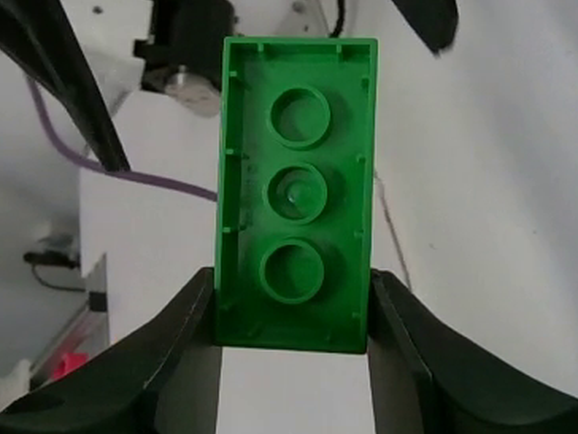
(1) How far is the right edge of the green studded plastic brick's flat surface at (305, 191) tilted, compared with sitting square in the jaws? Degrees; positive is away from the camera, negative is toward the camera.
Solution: -8
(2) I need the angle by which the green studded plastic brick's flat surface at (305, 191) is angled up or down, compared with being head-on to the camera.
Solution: Up by 5°
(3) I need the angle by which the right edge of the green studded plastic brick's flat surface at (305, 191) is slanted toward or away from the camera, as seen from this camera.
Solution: Toward by 7°
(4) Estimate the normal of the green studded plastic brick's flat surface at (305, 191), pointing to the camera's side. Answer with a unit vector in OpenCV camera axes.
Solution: x=-0.15, y=-0.05, z=-0.99
